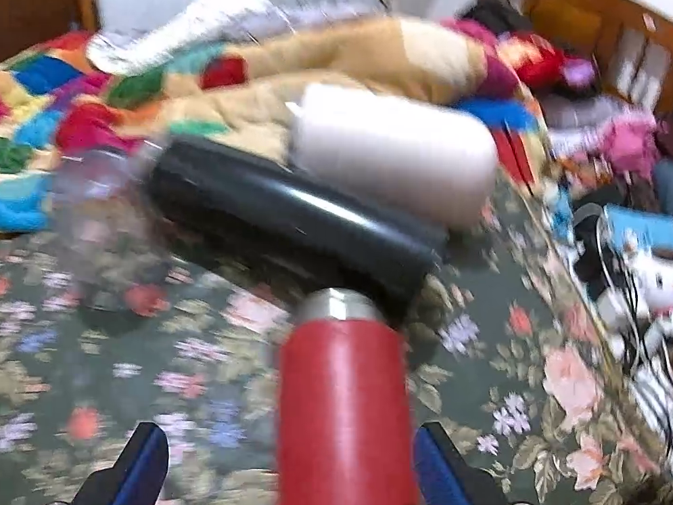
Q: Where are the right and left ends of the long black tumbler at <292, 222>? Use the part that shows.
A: <430, 283> and <151, 169>
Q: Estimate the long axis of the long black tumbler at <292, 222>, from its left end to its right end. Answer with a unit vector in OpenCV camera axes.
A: x=0.88, y=0.39, z=-0.27
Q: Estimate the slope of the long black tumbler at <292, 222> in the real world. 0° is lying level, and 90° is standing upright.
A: 0 degrees
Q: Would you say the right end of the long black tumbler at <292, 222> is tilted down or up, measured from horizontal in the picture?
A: down
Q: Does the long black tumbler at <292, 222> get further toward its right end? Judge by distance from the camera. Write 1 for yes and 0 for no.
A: 0
